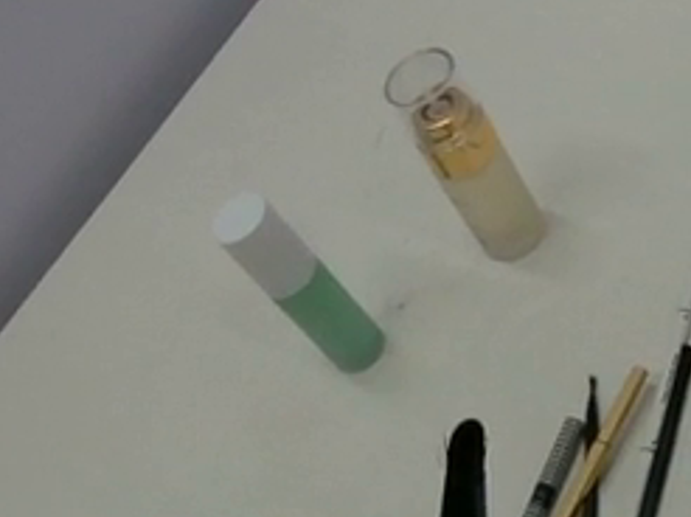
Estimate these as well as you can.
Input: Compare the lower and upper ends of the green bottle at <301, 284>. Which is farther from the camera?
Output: lower
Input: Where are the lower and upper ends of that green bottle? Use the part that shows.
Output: <373, 363> and <227, 202>
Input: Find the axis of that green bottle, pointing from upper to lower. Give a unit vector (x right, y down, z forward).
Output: x=0.49, y=0.59, z=0.64
